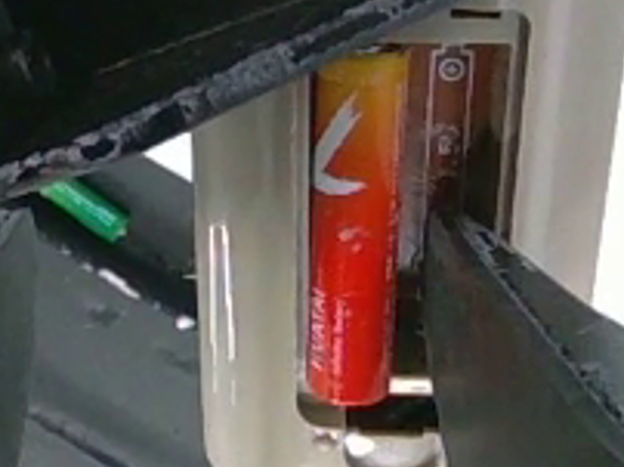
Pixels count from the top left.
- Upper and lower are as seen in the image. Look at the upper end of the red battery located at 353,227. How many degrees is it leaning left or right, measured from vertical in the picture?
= right by 2 degrees
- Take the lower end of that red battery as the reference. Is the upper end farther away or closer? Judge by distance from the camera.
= closer
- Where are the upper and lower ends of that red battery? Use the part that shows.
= 359,52 and 347,406
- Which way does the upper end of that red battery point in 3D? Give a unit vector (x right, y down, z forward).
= x=0.02, y=-0.86, z=-0.51
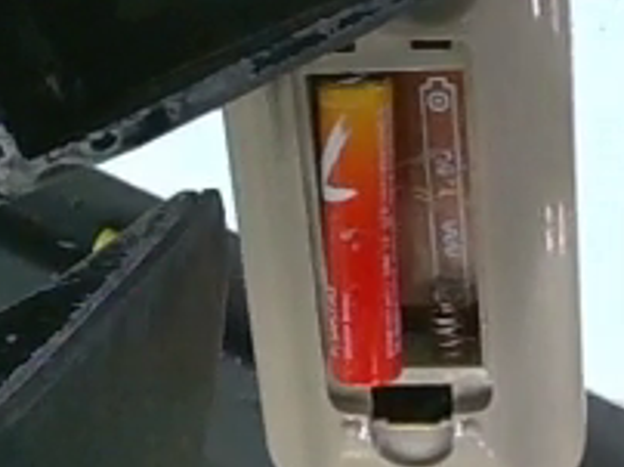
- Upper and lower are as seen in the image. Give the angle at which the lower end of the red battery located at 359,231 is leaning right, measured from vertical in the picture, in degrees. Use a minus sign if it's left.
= 2
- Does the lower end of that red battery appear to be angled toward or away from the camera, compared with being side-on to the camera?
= away
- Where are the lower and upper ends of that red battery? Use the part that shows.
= 365,385 and 354,80
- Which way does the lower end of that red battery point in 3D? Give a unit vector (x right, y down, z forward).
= x=0.05, y=0.94, z=0.33
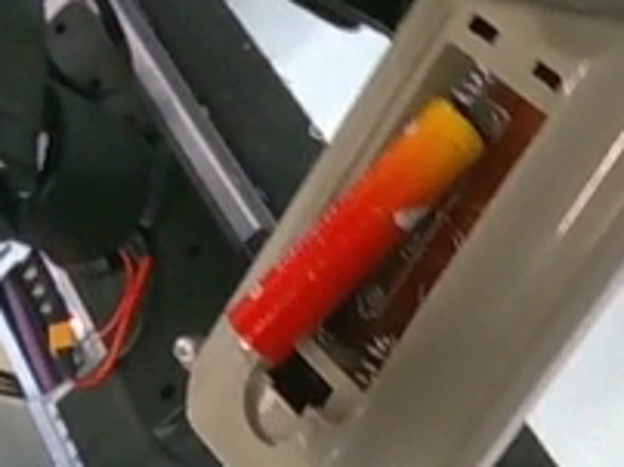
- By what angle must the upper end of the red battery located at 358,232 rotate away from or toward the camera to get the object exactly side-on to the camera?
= turn it away from the camera by 6 degrees
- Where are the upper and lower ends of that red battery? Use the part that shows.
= 468,116 and 248,348
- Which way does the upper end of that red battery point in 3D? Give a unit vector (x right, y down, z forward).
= x=0.68, y=-0.72, z=-0.13
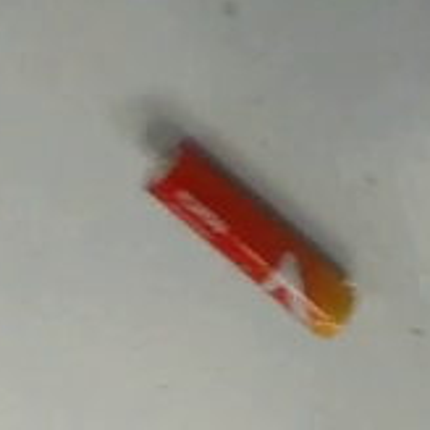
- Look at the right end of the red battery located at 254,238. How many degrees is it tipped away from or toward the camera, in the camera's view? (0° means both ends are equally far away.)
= away by 21 degrees
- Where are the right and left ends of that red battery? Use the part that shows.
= 347,319 and 166,162
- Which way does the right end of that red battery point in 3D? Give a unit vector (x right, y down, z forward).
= x=0.74, y=0.60, z=0.31
